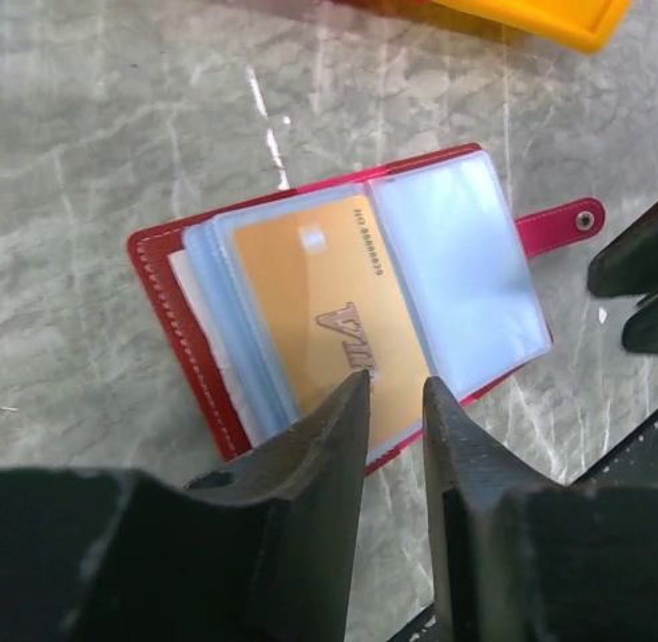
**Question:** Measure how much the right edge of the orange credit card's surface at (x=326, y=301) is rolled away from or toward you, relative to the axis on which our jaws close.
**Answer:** away by 38°

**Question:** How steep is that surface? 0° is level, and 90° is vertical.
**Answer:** 1°

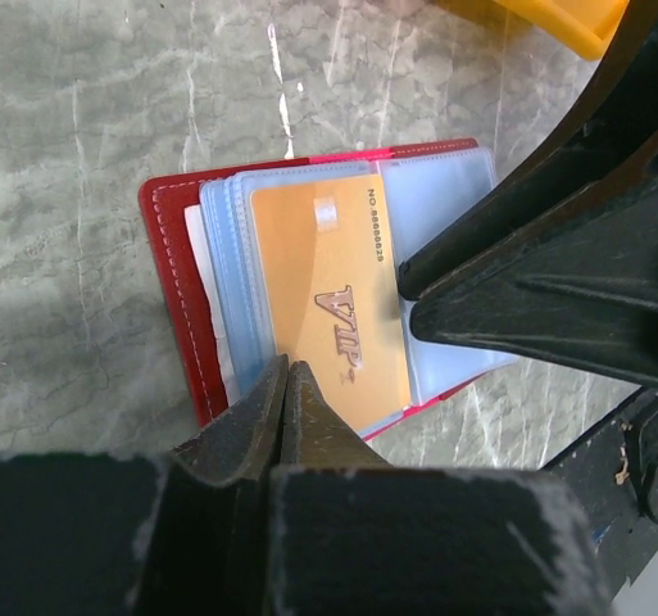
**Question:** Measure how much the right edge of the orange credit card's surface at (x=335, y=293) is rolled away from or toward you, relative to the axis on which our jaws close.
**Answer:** away by 38°

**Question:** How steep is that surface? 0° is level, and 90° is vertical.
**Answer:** 2°

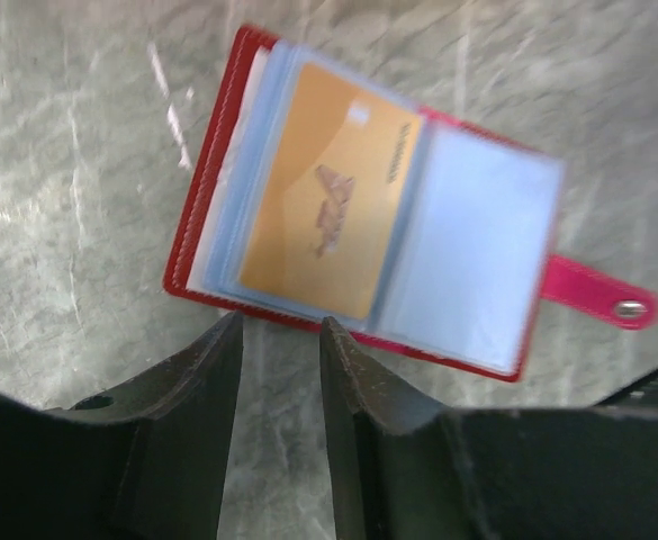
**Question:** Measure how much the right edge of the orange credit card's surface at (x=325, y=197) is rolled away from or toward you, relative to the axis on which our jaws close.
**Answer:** away by 20°

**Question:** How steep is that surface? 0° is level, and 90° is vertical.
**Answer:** 1°

